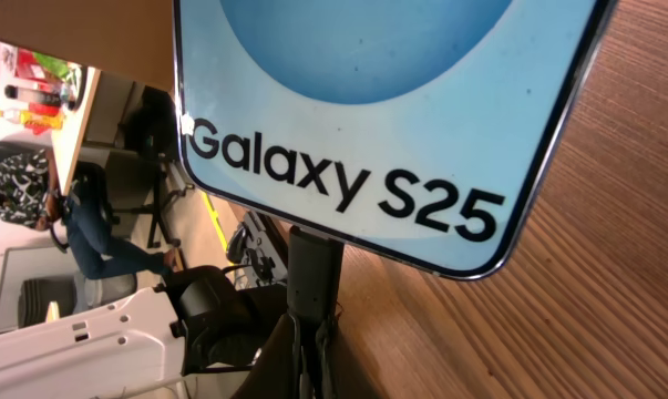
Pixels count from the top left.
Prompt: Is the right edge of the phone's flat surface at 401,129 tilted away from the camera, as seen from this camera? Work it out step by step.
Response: Normal (right, down, forward): (-0.34, 0.29, -0.90)
Result: no

